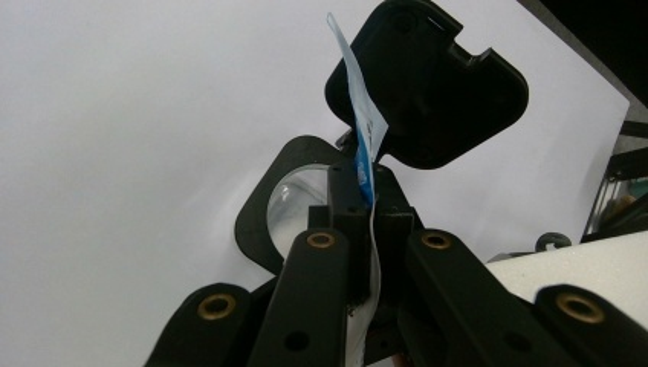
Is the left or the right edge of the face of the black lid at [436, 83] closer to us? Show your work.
Normal (right, down, forward): x=-0.40, y=0.69, z=-0.60
Result: right
